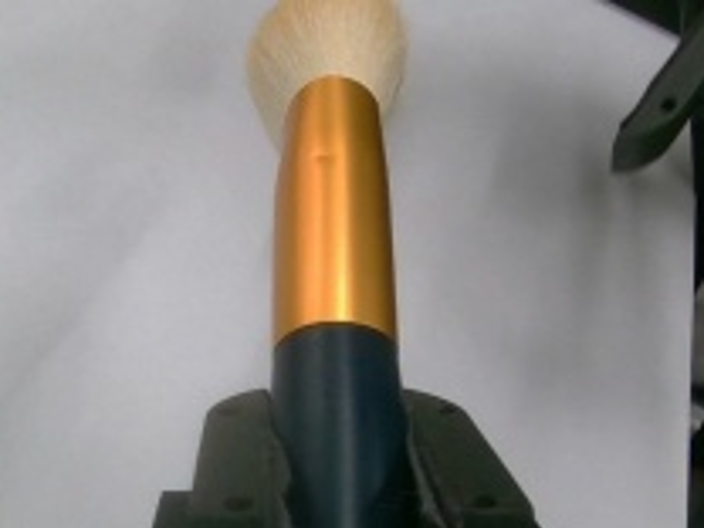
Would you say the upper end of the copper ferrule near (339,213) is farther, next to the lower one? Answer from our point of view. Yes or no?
Yes

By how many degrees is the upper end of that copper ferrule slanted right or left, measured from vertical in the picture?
Left by 3°

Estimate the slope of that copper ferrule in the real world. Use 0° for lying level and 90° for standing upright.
9°

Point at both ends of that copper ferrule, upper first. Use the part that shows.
(331,76) and (346,339)

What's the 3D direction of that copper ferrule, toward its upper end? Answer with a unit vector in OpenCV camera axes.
x=-0.06, y=-0.78, z=0.62

